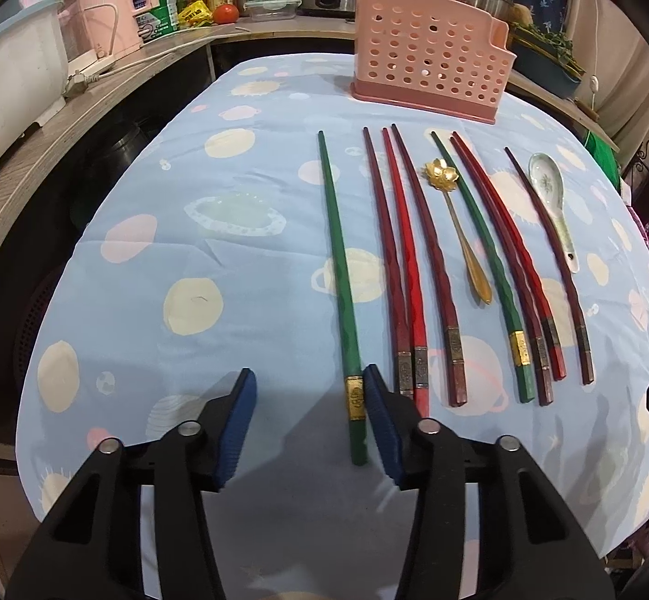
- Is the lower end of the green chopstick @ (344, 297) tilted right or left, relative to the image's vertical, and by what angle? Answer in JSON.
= {"direction": "right", "degrees": 7}
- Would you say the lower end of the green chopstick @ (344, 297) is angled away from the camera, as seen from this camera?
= no
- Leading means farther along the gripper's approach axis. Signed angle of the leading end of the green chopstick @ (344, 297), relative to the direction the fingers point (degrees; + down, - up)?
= -48
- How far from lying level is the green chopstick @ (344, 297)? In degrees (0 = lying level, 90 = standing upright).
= 0°
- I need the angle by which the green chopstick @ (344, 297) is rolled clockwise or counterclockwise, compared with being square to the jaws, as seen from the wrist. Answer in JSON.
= {"direction": "counterclockwise", "degrees": 4}
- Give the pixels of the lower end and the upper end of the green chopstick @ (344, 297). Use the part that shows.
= (359, 465) and (319, 130)
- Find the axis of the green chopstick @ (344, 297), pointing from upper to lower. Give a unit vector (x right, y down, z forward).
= (0.07, 0.89, -0.45)
